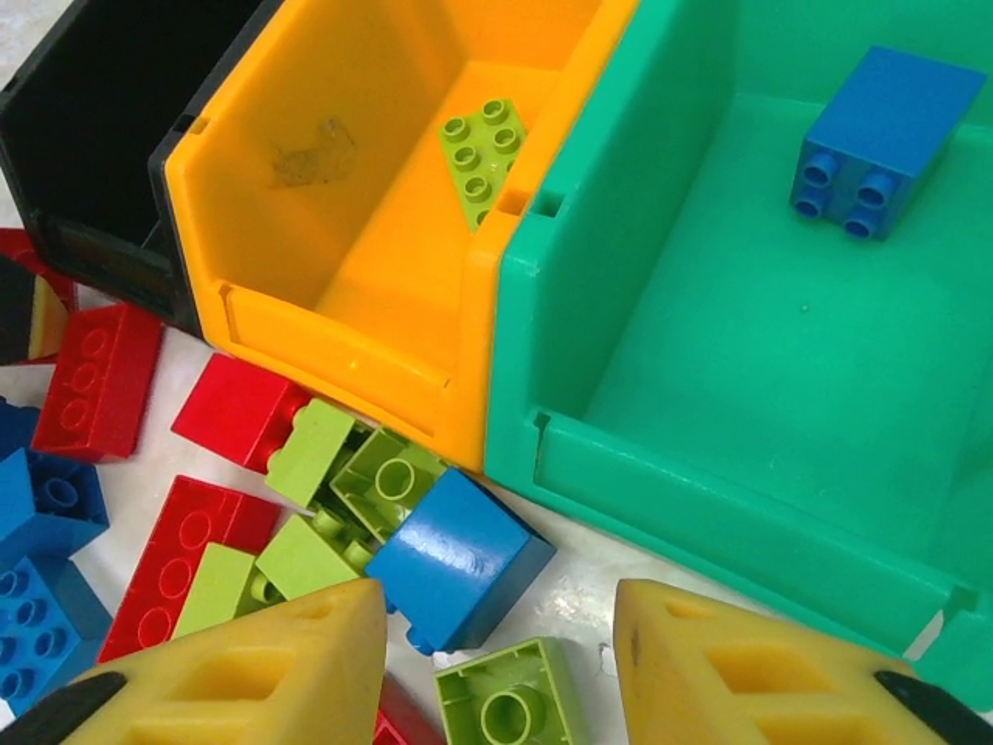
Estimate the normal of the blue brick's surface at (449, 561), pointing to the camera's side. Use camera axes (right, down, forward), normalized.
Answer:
[-0.28, -0.36, -0.89]
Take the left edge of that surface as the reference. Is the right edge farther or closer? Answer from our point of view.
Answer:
Closer
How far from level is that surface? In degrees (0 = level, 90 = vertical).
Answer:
2 degrees
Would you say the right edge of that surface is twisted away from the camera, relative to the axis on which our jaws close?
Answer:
No
